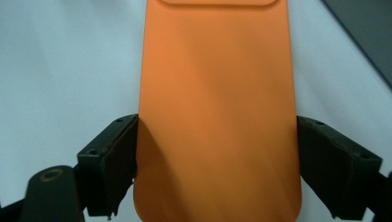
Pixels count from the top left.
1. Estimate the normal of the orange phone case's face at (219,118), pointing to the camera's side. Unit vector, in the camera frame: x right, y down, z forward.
x=-0.02, y=-0.19, z=-0.98
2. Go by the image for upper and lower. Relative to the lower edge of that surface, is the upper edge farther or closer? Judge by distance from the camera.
farther
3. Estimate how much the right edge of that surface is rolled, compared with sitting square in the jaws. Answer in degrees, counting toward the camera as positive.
2
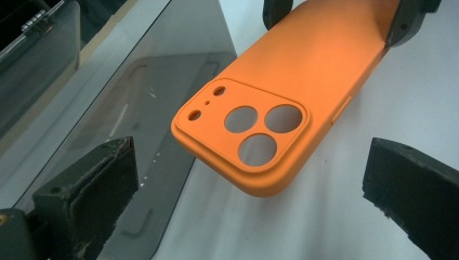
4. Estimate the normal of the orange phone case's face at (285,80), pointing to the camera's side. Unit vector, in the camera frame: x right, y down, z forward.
x=-0.25, y=-0.62, z=-0.74
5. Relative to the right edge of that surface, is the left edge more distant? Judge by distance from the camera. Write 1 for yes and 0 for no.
1
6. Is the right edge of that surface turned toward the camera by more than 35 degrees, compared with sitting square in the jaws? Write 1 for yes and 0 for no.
0
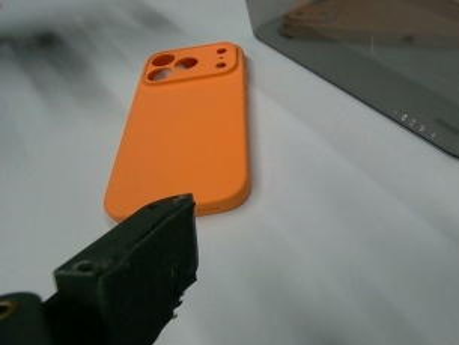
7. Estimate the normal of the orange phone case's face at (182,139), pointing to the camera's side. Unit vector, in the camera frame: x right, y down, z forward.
x=-0.28, y=-0.62, z=-0.73
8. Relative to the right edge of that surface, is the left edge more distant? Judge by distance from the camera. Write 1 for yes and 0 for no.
1
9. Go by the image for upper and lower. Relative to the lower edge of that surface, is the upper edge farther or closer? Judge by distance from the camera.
farther
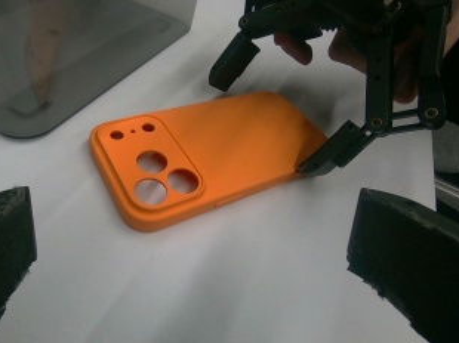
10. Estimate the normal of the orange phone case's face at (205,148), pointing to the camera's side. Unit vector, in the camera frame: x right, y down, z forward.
x=0.33, y=-0.63, z=-0.70
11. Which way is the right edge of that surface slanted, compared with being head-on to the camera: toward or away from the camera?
away
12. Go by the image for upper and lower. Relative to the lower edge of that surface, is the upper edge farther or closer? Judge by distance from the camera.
farther
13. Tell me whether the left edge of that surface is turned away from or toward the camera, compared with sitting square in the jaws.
toward
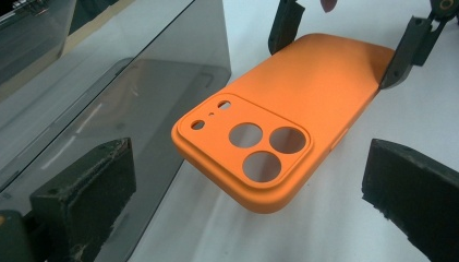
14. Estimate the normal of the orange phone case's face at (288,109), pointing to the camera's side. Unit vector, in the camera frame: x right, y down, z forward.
x=-0.07, y=-0.69, z=-0.72
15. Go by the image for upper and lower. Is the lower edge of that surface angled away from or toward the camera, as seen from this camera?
toward
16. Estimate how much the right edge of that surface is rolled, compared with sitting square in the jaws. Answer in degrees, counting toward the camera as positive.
5
